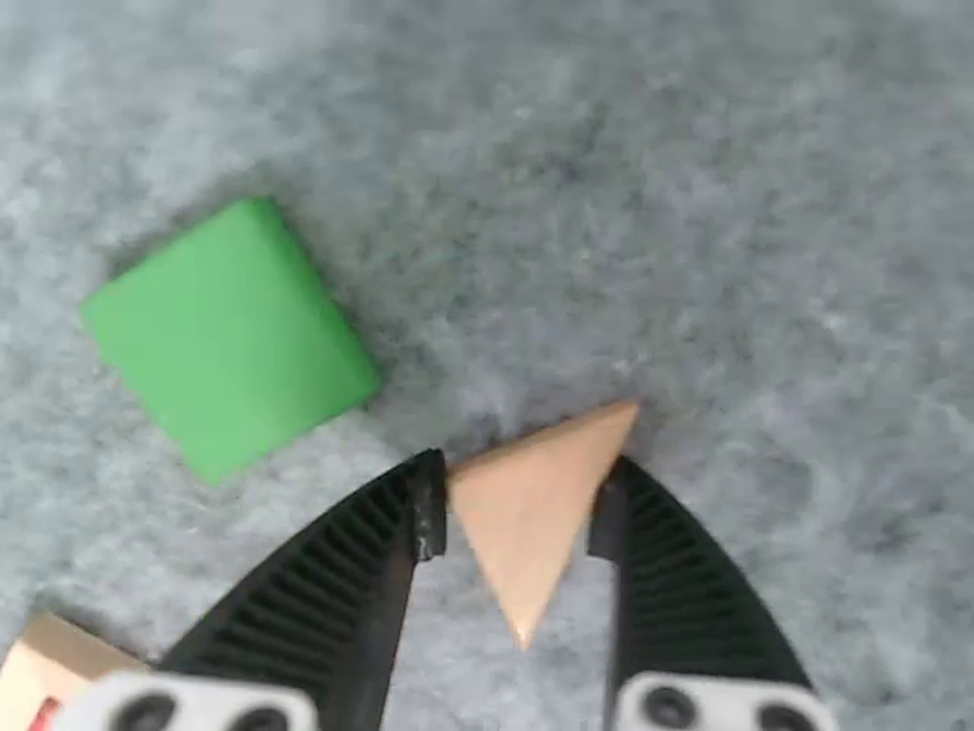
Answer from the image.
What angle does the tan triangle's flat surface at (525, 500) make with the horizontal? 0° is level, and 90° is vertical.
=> 6 deg
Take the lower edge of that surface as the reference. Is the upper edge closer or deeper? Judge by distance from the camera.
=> closer
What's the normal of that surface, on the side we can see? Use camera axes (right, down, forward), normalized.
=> x=-0.01, y=0.33, z=-0.94
